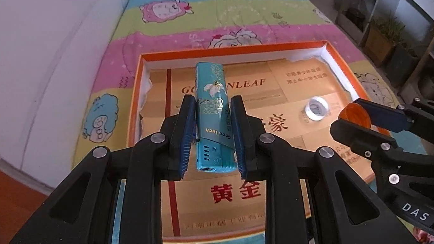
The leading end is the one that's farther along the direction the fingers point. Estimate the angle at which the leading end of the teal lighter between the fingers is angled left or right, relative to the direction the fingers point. 4° left
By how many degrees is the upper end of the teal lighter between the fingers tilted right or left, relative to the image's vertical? 4° left
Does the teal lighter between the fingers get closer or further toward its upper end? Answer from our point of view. further
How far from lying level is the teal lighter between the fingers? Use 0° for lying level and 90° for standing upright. 8°
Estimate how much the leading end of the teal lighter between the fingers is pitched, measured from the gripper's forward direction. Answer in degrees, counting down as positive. -33
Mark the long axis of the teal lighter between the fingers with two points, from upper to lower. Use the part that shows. column 209, row 61 and column 217, row 173
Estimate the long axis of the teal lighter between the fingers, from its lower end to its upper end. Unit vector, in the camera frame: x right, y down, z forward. x=-0.07, y=-0.93, z=0.35
